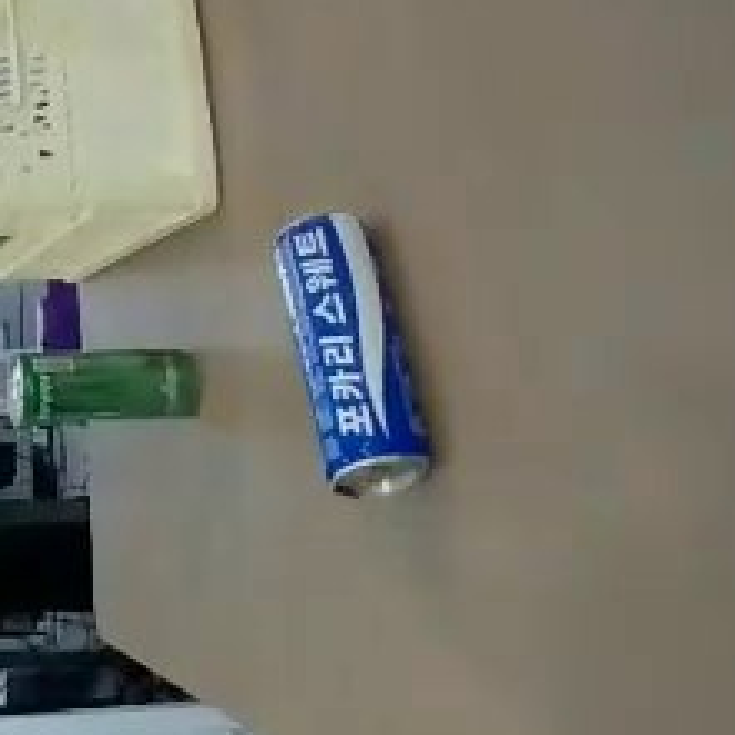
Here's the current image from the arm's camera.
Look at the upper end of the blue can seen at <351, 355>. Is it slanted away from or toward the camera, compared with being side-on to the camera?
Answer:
away from the camera
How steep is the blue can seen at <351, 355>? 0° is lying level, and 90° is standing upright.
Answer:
3°
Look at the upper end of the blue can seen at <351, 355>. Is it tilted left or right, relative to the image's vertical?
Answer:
left
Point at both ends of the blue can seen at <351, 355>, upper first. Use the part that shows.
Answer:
<310, 217> and <387, 494>
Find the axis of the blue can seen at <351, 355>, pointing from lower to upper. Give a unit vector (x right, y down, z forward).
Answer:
x=-0.25, y=-0.91, z=0.32
